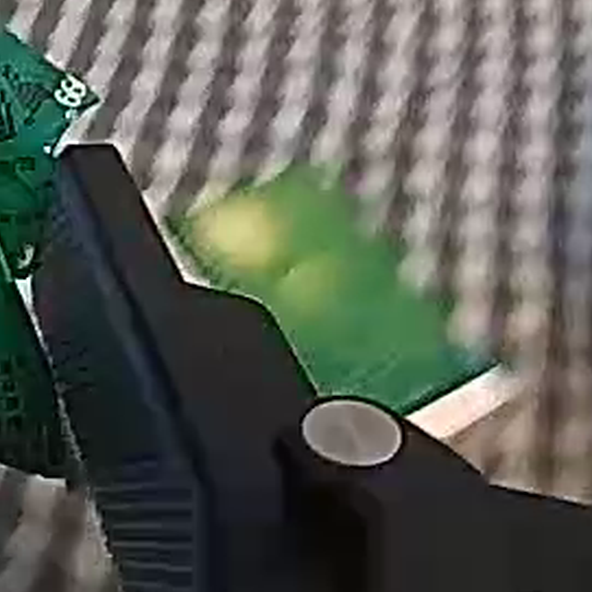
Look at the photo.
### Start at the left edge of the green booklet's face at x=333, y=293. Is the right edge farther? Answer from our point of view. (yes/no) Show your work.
Normal (right, down, forward): x=0.13, y=-0.63, z=-0.76
Result: Yes

